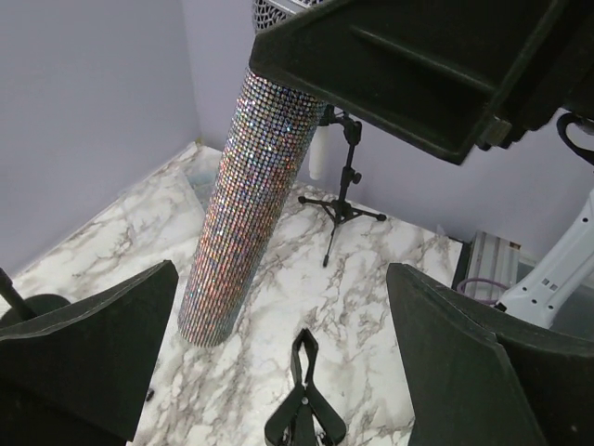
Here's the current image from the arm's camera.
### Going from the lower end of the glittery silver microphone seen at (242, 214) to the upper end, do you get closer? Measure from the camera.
Yes

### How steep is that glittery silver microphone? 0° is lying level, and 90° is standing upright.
70 deg

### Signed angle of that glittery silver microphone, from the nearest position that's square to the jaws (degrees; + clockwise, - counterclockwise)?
21

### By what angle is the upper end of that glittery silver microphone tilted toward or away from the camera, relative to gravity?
Away from the camera by 7 deg

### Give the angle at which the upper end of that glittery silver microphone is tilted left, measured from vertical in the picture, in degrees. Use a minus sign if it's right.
-18

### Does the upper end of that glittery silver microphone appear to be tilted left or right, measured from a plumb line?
Right

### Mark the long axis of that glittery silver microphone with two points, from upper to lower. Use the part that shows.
(286, 84) and (199, 346)

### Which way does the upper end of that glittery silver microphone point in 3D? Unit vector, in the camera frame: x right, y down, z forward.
[0.34, -0.77, -0.53]

